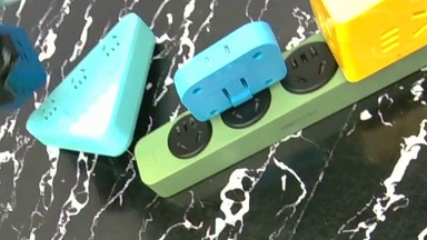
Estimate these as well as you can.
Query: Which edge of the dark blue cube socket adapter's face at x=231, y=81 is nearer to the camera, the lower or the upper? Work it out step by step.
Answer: Normal (right, down, forward): (0.34, 0.81, -0.48)
Result: The upper edge.
